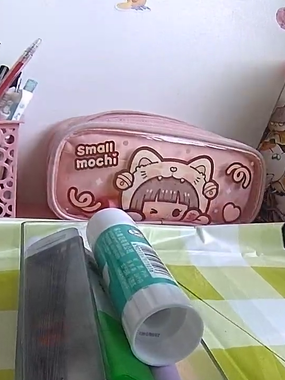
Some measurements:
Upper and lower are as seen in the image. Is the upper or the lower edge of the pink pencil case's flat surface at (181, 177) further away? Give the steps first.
Normal (right, down, forward): (0.36, 0.22, -0.91)
Result: Lower

